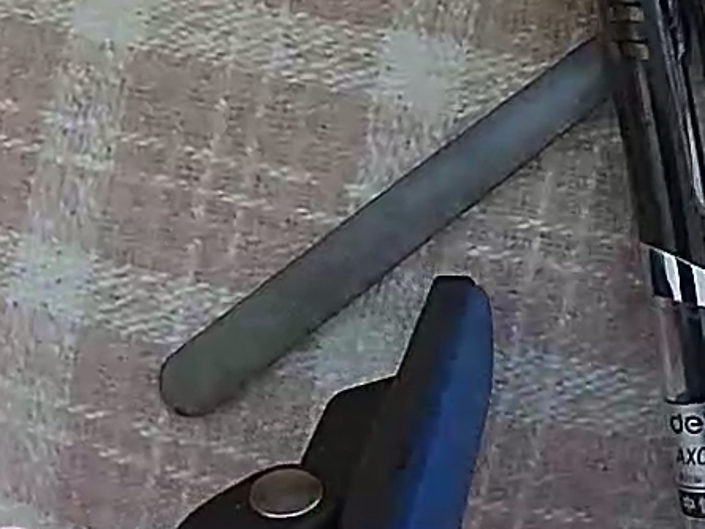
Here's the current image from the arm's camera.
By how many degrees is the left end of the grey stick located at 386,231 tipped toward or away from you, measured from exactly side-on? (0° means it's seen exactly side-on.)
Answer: Away from me by 2 degrees.
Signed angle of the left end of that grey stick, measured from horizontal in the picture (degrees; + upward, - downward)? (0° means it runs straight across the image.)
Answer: -38
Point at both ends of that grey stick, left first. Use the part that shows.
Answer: 165,401 and 608,58
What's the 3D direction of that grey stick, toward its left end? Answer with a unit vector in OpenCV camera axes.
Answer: x=-0.79, y=0.61, z=0.08
